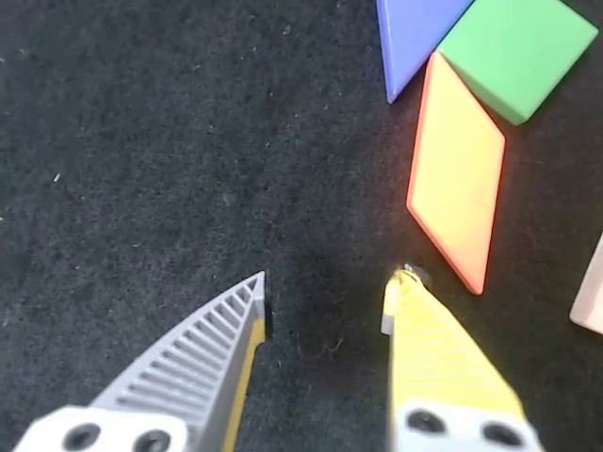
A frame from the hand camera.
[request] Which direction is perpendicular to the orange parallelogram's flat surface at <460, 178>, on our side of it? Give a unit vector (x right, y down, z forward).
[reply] (0.05, -0.02, -1.00)
